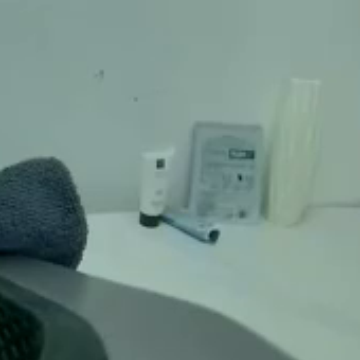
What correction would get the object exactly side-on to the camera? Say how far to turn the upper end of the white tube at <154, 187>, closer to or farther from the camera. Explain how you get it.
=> Ends: upper <158, 147>; lower <149, 227>
Axis, lower to upper (right, down, forward): [0.11, -0.94, -0.34]
Result: Turn it 22° farther from the camera.
